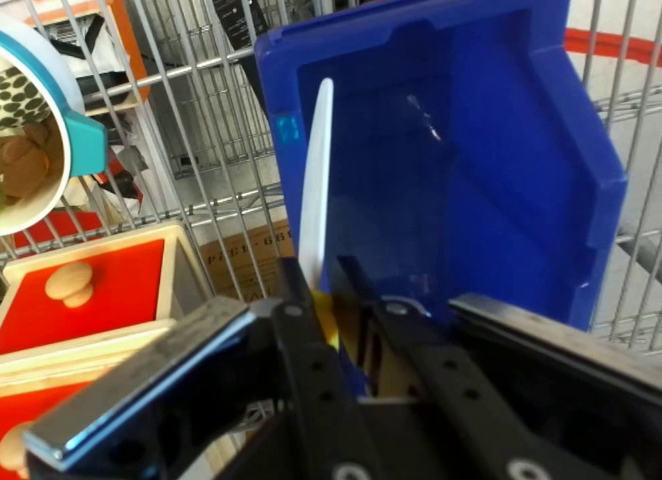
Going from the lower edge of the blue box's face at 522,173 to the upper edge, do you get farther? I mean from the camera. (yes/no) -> No
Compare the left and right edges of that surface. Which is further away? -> Left
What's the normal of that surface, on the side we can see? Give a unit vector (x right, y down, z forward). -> (-0.94, 0.26, -0.23)
